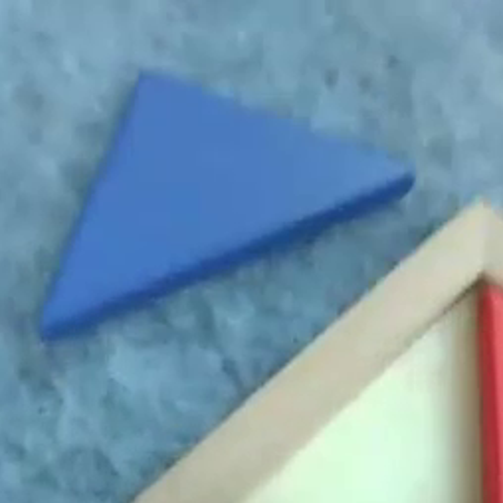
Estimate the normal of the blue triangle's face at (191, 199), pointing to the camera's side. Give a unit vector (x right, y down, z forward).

x=0.01, y=-0.42, z=-0.91

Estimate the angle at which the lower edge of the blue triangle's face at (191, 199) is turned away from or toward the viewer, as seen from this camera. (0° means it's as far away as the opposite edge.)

toward the viewer by 28°

